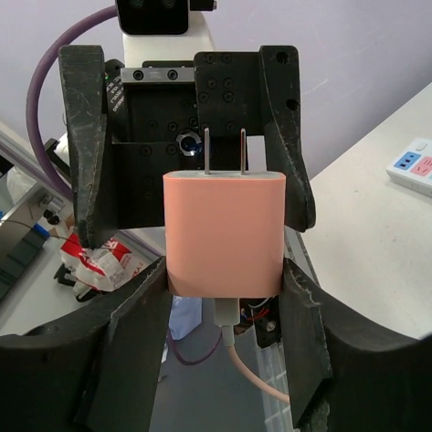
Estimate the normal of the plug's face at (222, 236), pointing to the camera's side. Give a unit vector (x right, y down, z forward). [-0.09, 0.21, -0.97]
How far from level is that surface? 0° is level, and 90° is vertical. 75 degrees
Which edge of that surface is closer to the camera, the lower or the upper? Upper
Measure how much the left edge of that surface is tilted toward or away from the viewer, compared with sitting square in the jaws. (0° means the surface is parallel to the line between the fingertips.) Away by 1 degree
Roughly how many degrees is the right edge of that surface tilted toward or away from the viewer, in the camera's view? Toward by 4 degrees
